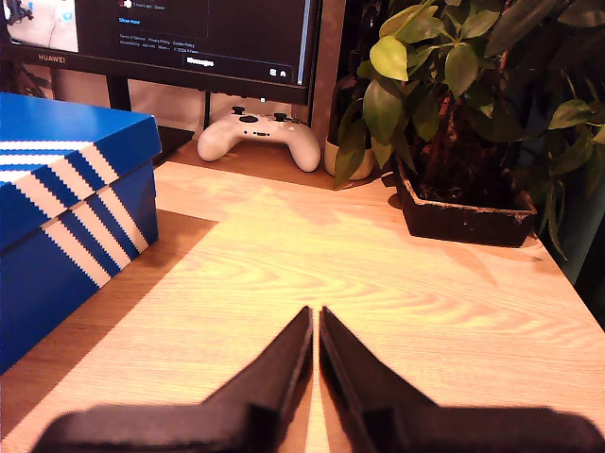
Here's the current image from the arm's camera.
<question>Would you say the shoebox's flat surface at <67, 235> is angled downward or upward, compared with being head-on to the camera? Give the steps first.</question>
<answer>Normal (right, down, forward): [0.95, 0.27, -0.16]
Result: downward</answer>
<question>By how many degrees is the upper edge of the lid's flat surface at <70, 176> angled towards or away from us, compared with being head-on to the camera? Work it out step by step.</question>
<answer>Normal (right, down, forward): [0.96, 0.16, -0.22]
Result: 10 degrees towards us</answer>
